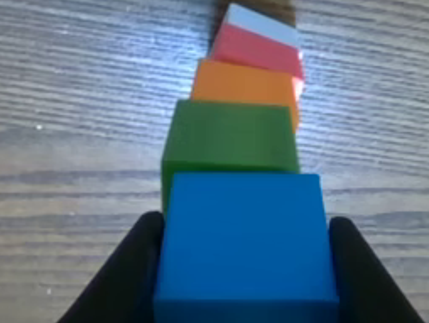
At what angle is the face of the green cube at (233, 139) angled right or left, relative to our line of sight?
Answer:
0°
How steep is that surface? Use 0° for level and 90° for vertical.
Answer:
83°
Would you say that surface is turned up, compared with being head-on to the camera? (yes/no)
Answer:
Yes
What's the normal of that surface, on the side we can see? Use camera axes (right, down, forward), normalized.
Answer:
(-0.02, -0.79, -0.61)
